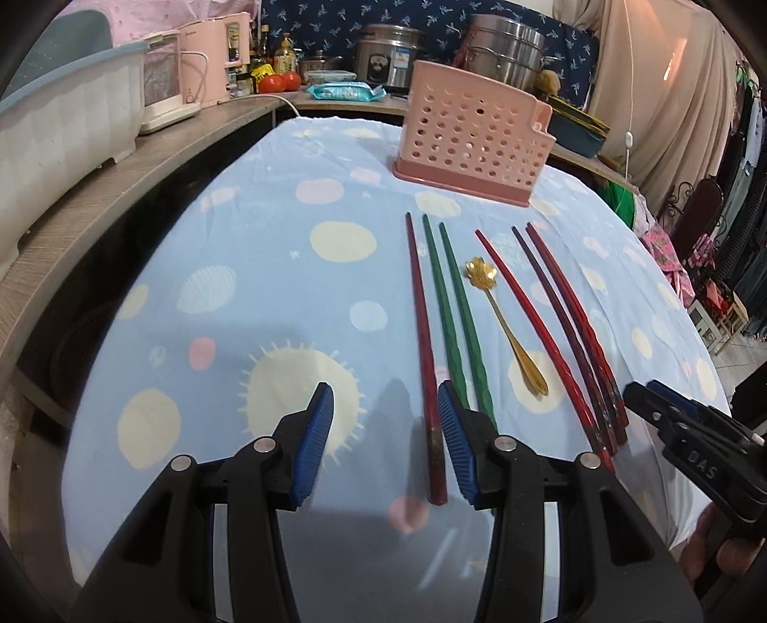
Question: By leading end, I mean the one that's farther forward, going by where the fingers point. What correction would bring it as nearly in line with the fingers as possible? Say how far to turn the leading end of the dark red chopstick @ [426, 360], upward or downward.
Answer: Turn it downward by 35 deg.

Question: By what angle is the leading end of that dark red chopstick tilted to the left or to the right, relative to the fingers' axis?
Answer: To the left by 1 deg.

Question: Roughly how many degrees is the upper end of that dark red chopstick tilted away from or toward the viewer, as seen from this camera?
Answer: Away from the viewer by 39 deg.

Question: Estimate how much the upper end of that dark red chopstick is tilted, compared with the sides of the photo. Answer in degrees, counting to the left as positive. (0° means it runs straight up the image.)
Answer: 6

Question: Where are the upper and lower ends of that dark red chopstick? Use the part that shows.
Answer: [407, 213] and [439, 505]

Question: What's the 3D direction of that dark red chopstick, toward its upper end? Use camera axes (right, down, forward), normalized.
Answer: x=-0.01, y=-0.77, z=0.64

